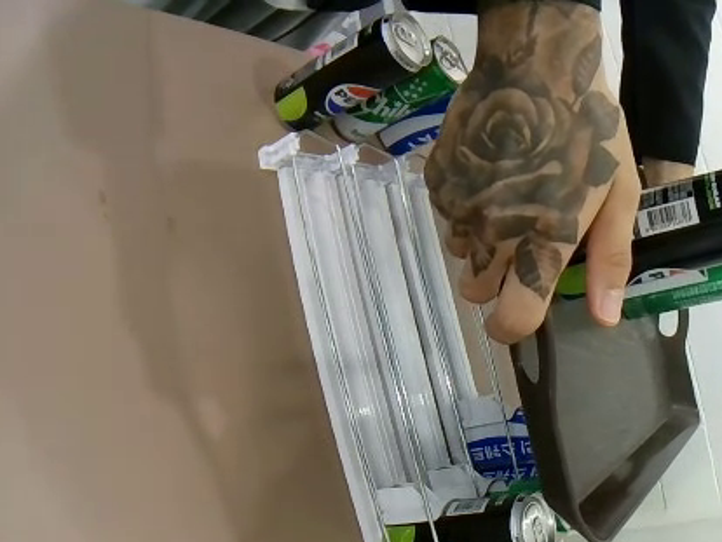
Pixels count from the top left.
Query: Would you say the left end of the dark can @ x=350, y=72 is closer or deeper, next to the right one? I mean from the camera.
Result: deeper
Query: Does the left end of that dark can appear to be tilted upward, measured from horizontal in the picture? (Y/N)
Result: N
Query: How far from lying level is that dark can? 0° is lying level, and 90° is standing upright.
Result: 87°
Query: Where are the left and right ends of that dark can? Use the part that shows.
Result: x=280, y=118 and x=423, y=30
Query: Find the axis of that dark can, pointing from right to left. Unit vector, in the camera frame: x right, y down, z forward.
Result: x=-0.73, y=0.31, z=0.61
